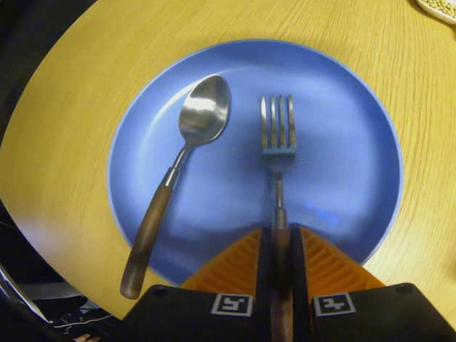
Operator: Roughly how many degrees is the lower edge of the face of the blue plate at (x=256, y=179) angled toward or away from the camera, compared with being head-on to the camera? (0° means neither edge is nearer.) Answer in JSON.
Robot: {"direction": "toward", "degrees": 8}
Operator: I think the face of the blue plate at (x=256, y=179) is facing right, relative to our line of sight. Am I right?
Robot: No.
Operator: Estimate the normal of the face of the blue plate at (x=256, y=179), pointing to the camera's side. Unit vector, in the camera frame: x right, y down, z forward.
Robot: [-0.26, -0.18, -0.95]
